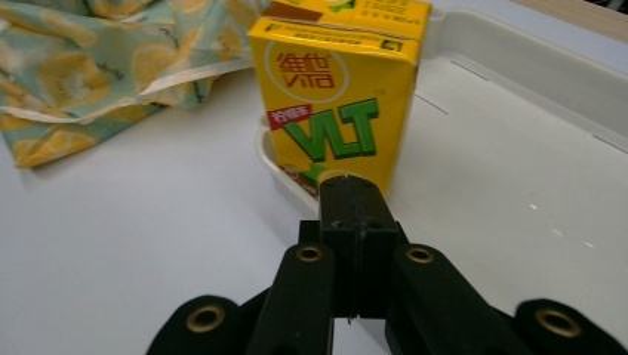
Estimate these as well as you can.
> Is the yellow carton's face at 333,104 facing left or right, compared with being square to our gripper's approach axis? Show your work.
Normal (right, down, forward): x=-0.31, y=0.79, z=-0.53
Fingers: x=-0.01, y=-0.31, z=0.95
Result: Left
